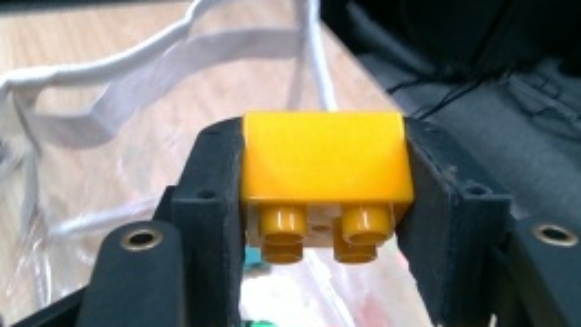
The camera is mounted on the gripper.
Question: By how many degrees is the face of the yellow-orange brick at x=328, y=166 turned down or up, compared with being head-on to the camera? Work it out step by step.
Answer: Normal (right, down, forward): (0.11, -0.40, -0.91)
Result: Up by 24°

